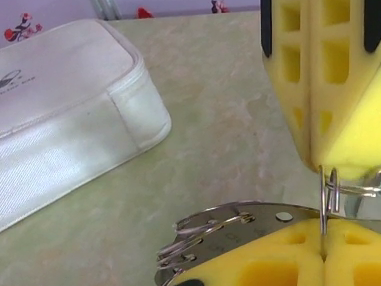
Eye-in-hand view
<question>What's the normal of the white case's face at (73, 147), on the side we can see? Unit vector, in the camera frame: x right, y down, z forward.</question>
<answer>(0.41, 0.44, -0.80)</answer>
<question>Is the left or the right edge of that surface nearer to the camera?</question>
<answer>left</answer>
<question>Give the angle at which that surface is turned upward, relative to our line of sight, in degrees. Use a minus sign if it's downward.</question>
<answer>-27</answer>
